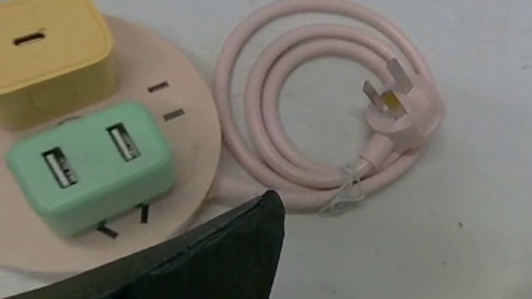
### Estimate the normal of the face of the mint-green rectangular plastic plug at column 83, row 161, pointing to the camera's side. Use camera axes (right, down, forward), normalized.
x=0.14, y=-0.24, z=-0.96

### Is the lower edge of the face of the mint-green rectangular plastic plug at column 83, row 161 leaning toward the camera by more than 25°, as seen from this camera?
No.

